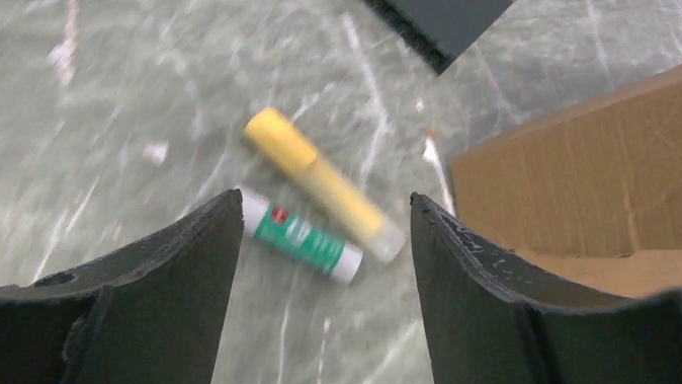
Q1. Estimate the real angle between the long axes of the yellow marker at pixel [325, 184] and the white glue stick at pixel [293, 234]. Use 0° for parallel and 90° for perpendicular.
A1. 13 deg

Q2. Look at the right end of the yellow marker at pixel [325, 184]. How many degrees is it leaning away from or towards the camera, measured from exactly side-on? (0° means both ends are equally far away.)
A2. 2 deg away from the camera

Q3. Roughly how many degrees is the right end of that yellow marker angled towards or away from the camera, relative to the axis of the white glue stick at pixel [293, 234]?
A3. 0 deg

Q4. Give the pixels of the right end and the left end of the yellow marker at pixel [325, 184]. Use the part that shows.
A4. [397, 253] and [255, 115]

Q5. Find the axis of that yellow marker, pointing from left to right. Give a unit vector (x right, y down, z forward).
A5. (0.72, 0.69, 0.08)

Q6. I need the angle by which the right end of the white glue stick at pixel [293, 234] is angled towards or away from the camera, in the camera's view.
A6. 2 deg away from the camera

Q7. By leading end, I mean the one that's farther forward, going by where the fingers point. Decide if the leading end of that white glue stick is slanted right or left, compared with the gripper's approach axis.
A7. left

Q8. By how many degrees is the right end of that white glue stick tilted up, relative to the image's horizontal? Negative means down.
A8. -31

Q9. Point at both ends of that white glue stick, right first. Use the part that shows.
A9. [356, 272] and [230, 196]

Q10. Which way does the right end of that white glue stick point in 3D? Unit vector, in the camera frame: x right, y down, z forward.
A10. (0.85, 0.52, 0.08)

